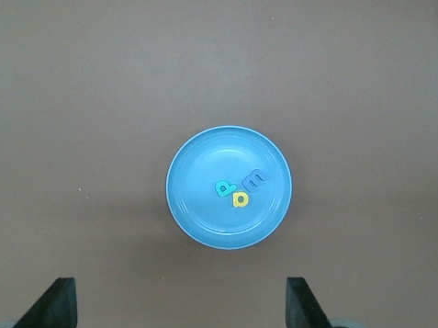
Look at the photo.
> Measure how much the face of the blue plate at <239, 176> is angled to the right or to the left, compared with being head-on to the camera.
6° right.
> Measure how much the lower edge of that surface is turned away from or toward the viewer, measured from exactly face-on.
7° away.
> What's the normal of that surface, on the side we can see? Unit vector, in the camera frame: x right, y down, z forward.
x=0.04, y=0.09, z=-0.99
